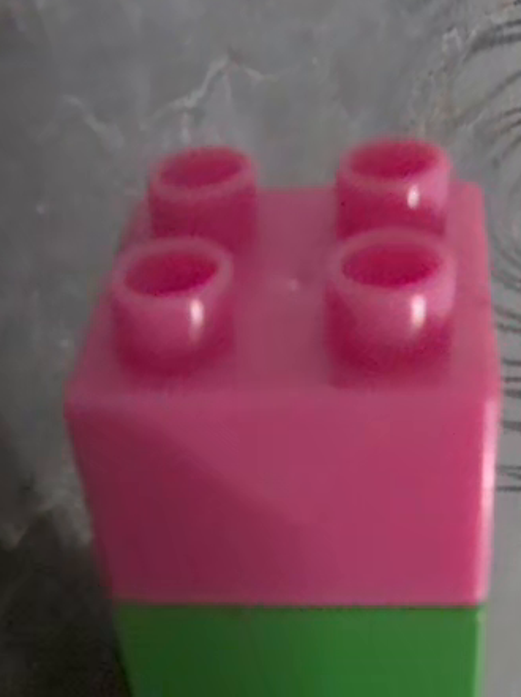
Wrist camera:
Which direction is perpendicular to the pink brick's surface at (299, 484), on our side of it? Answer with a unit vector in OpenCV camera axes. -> (-0.08, 0.51, -0.86)
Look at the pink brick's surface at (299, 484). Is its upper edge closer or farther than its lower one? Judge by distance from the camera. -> Closer.
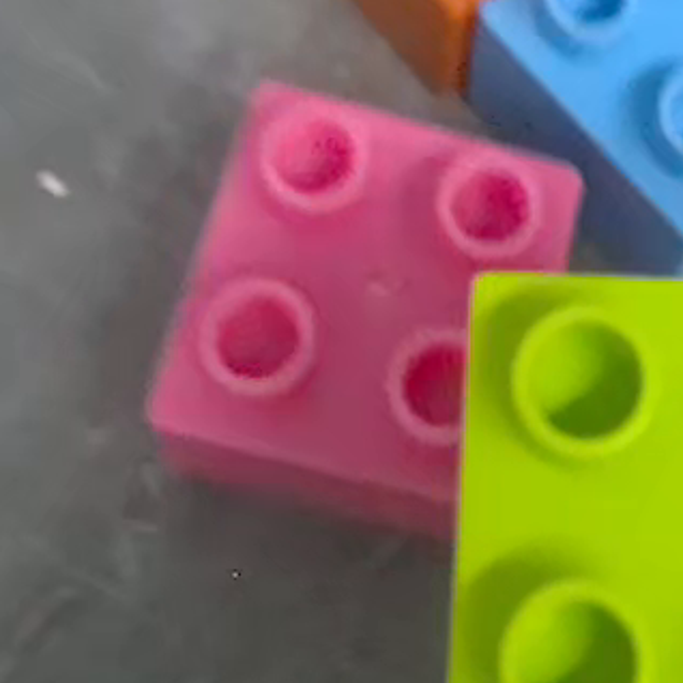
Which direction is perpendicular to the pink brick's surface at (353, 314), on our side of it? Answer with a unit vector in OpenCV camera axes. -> (-0.02, -0.26, -0.97)
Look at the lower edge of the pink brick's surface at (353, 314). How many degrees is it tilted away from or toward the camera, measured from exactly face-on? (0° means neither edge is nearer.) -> Toward the camera by 16°.
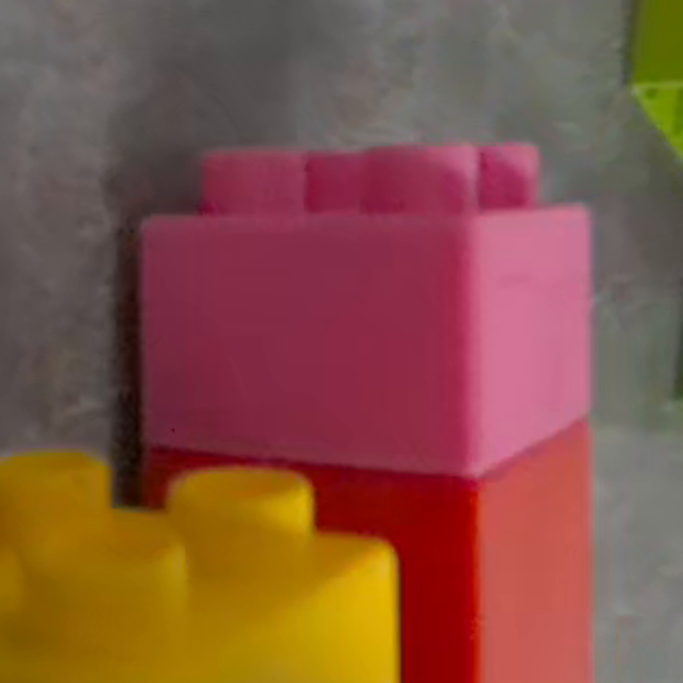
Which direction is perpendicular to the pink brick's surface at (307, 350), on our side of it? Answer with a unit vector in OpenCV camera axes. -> (-0.47, 0.11, -0.88)
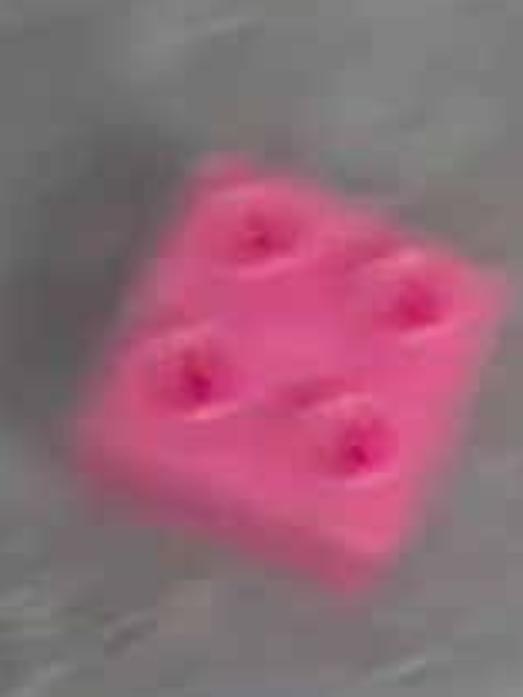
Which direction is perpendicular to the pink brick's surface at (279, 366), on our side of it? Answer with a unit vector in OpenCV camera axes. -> (0.13, -0.29, -0.95)
